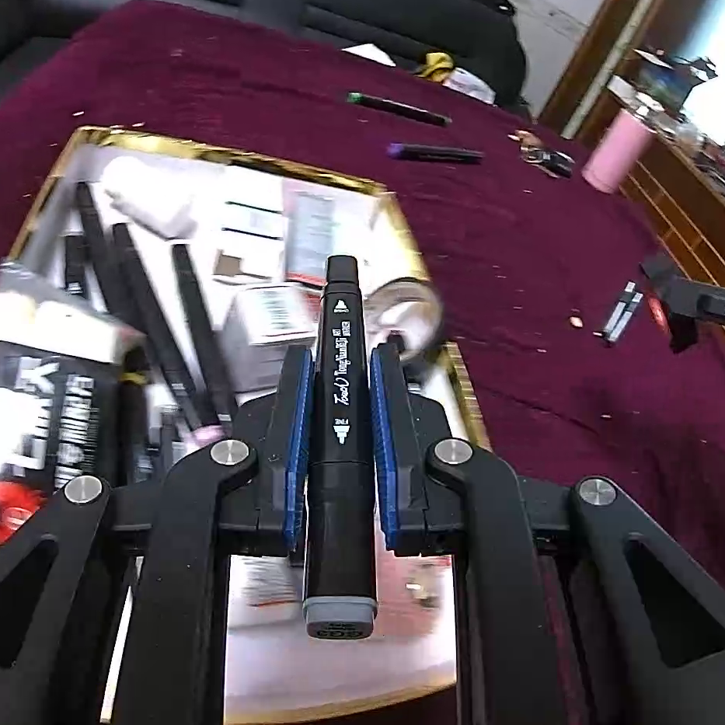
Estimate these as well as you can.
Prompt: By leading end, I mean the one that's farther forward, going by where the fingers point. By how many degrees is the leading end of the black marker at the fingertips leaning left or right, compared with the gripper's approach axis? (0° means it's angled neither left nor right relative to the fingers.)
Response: right by 1 deg

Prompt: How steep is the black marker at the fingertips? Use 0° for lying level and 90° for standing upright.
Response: 5 deg

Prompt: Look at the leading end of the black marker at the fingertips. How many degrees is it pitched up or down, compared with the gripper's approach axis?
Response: up by 19 deg

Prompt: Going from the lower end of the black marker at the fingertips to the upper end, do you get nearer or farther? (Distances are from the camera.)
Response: farther

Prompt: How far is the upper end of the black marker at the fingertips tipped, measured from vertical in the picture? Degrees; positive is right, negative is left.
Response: 0

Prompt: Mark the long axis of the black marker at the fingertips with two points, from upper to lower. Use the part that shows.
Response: column 343, row 255 and column 341, row 639

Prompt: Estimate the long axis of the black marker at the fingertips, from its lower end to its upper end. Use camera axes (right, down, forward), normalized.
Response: (-0.03, -0.76, 0.65)

